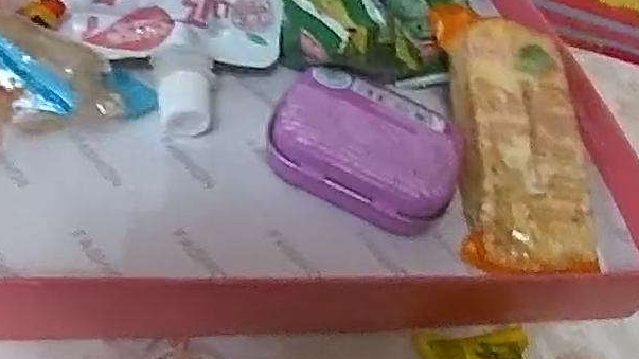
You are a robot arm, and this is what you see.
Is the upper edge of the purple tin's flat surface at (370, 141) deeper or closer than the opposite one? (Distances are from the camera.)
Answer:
Deeper.
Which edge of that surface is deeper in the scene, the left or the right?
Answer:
Right.
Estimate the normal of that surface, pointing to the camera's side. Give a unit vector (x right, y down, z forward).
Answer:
(0.28, -0.63, -0.73)
